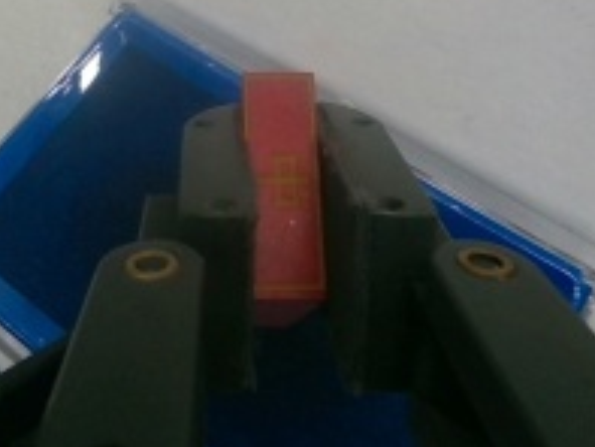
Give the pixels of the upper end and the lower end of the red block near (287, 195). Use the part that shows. (278, 72) and (295, 324)
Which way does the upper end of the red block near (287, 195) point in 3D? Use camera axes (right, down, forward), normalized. (-0.06, -0.96, 0.29)
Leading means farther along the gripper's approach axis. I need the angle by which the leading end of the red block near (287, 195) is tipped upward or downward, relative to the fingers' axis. 47° up
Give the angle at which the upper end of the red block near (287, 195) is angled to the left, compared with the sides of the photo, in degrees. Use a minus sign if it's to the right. 4
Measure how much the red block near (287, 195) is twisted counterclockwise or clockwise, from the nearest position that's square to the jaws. 2° CCW
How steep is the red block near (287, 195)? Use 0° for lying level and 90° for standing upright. 0°
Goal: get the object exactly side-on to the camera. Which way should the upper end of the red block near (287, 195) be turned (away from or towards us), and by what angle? turn it 20° towards us
